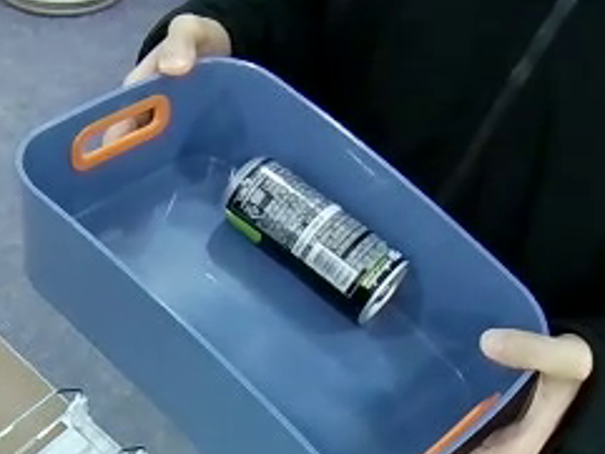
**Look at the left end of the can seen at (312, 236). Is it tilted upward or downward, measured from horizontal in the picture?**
upward

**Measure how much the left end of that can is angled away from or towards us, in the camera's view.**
11° away from us

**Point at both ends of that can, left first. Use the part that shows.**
(229, 179) and (392, 296)

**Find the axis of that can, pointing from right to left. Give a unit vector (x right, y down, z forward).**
(-0.80, -0.57, 0.21)

